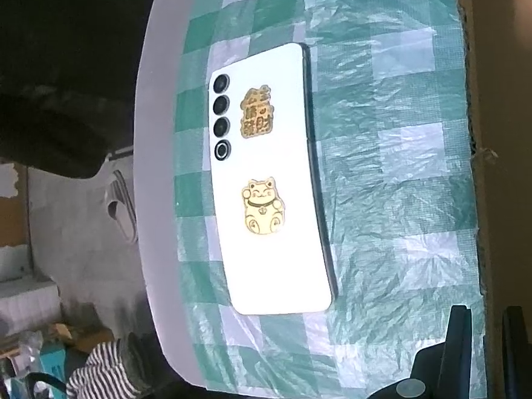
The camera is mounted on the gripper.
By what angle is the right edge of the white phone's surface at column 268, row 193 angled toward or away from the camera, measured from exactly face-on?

30 deg toward the camera

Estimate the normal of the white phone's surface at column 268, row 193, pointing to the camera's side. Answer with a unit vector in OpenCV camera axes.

(-0.51, 0.02, -0.86)

